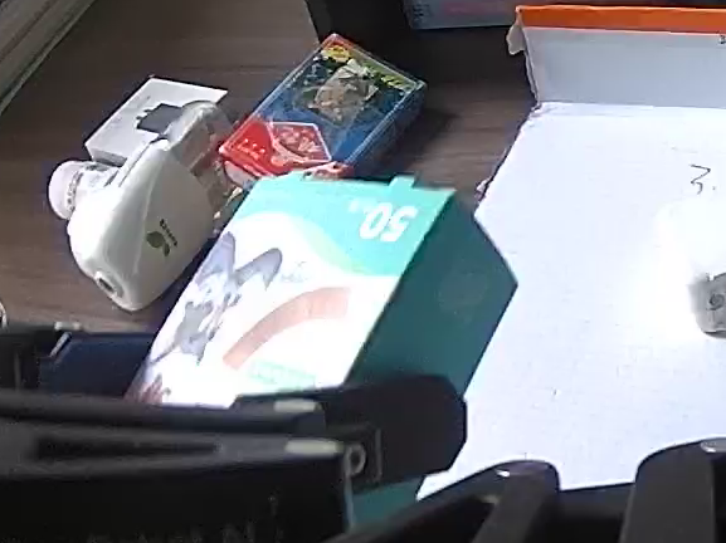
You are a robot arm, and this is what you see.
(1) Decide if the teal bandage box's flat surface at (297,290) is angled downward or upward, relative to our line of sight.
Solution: up
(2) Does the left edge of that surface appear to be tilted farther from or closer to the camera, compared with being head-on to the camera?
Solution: farther
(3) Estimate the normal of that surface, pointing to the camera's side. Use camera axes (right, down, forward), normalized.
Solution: x=-0.55, y=-0.60, z=-0.59
